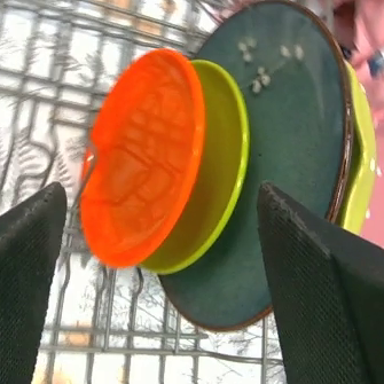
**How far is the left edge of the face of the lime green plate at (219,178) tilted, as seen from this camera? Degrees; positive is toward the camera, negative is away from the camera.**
-52

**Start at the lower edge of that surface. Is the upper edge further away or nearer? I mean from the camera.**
Further away.

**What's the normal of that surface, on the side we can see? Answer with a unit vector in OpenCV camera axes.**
(-0.80, -0.22, -0.56)

